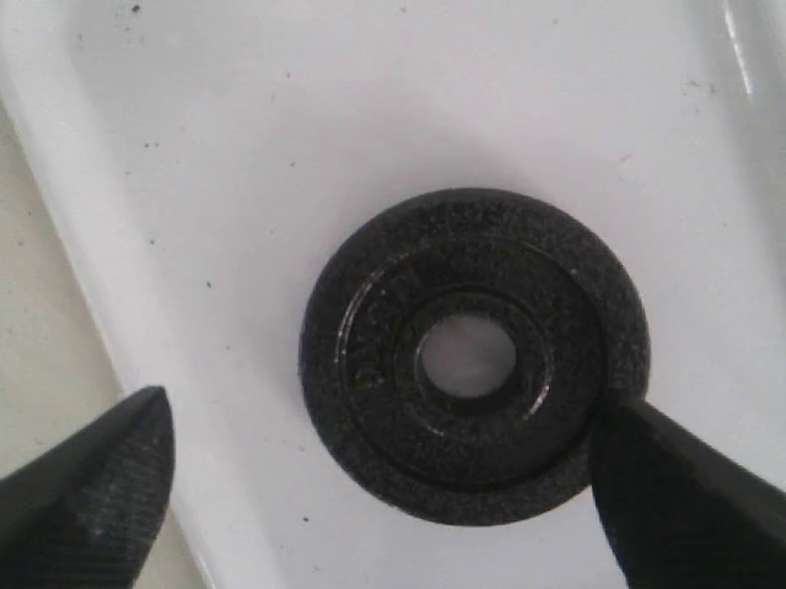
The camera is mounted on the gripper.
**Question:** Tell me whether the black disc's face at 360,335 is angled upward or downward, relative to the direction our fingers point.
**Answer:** Up.

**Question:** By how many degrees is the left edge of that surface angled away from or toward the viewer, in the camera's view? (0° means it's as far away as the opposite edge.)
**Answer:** Away by 7°.

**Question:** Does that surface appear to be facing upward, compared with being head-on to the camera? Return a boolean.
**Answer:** False

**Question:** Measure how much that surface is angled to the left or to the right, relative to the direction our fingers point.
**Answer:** Left by 5°.

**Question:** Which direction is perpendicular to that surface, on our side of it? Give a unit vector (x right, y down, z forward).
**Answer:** x=-0.07, y=0.17, z=-0.98

